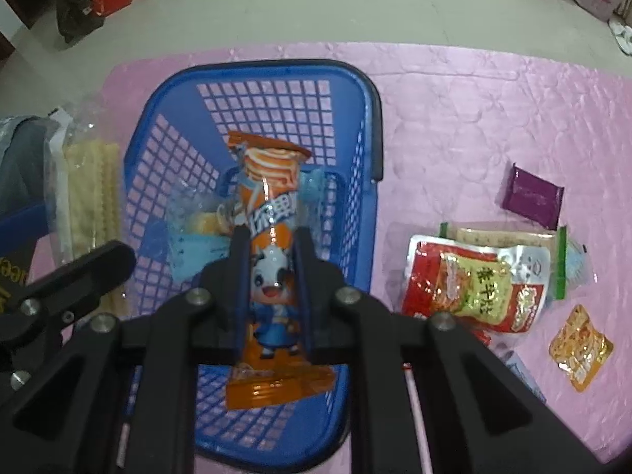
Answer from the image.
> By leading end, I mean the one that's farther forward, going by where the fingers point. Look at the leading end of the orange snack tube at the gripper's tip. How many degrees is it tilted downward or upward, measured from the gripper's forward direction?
upward by 45°
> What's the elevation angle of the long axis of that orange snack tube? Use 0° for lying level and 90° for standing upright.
1°
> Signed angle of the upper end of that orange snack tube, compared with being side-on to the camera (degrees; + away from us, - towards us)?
11
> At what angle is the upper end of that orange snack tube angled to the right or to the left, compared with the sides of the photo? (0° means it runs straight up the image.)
to the left by 2°
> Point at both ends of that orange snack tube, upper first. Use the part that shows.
(267, 131) and (277, 410)
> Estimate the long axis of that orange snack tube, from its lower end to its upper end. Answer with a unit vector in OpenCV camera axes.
[-0.09, -0.96, 0.26]
